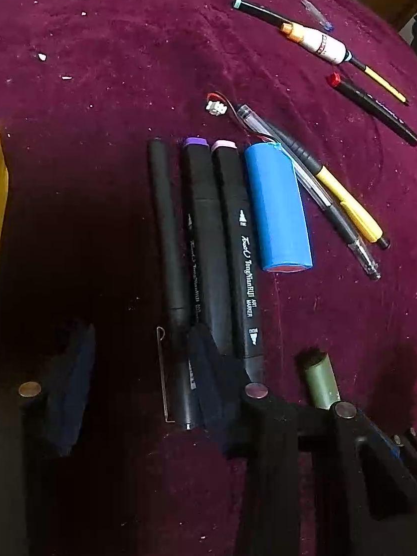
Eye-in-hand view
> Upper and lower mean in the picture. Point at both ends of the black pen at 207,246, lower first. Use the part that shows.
217,355 and 190,137
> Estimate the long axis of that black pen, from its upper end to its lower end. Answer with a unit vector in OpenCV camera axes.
x=0.11, y=0.98, z=-0.16
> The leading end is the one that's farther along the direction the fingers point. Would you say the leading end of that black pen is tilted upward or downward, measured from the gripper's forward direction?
Up
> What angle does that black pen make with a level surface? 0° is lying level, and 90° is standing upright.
1 deg
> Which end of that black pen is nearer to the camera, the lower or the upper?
Lower
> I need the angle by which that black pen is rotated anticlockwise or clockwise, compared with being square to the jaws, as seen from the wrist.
Anticlockwise by 5 deg
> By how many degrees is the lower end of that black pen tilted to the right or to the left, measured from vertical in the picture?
Right by 7 deg
